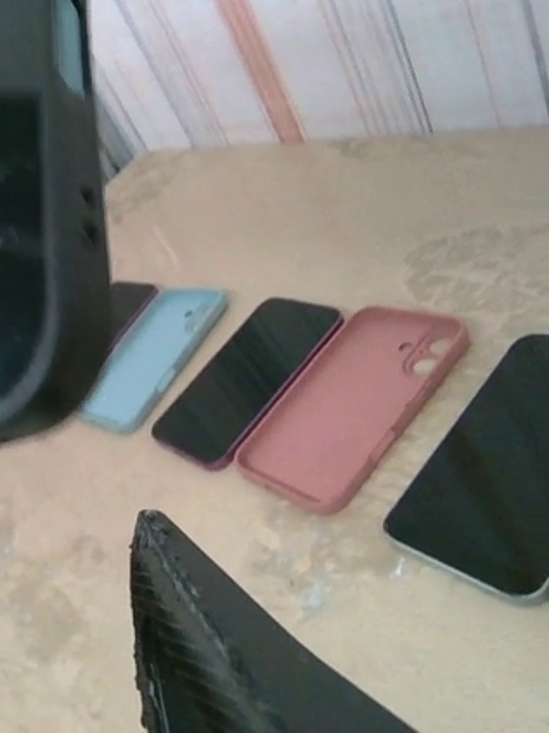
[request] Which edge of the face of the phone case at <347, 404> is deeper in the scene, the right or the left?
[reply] left
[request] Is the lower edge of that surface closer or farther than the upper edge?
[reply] closer
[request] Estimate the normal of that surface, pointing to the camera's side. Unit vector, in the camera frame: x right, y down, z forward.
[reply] x=-0.34, y=-0.66, z=-0.67
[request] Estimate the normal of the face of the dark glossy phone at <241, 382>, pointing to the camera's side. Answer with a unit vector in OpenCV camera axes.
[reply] x=-0.36, y=-0.66, z=-0.66
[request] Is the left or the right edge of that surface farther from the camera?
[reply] left
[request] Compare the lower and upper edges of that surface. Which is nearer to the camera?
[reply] lower
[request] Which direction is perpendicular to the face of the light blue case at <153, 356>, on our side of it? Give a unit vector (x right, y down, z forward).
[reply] x=-0.35, y=-0.67, z=-0.65
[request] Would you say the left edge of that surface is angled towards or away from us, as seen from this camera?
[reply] away
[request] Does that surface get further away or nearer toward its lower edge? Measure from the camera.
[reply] nearer
